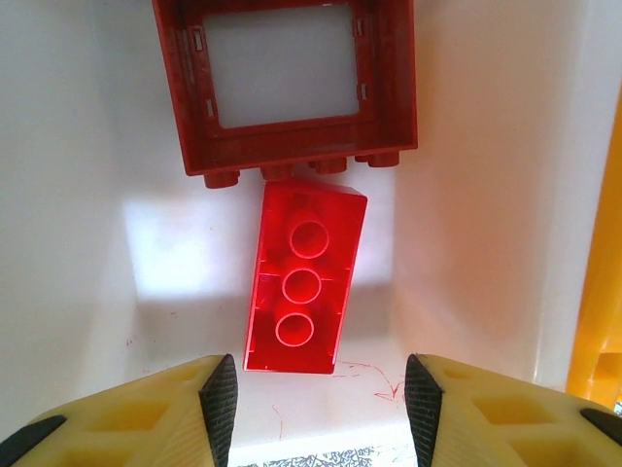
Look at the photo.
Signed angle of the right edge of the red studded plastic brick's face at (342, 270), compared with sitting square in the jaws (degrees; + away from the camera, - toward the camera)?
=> 5
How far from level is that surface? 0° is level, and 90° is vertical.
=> 5 degrees
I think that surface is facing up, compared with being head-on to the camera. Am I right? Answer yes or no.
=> No
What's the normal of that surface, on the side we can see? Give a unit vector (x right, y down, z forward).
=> [0.07, 0.24, -0.97]
